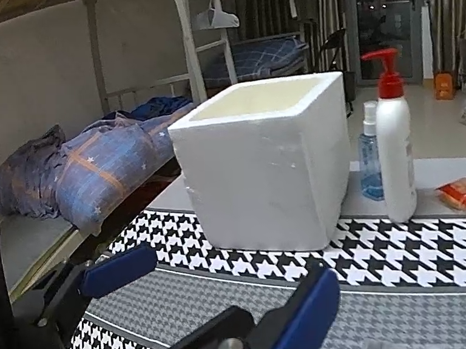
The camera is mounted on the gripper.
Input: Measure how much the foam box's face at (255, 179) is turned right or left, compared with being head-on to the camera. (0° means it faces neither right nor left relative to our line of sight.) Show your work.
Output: Normal (right, down, forward): (-0.45, 0.48, -0.76)
Result: Left by 27°.
